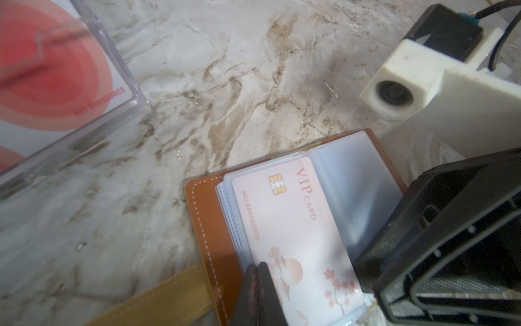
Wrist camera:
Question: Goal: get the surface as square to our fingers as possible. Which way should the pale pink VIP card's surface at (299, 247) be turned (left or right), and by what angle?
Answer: Turn it 14 degrees left.

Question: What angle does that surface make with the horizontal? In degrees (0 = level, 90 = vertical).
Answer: 4 degrees.

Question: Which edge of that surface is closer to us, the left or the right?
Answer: Left.

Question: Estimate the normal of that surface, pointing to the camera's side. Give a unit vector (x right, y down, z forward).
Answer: (0.21, -0.33, -0.92)

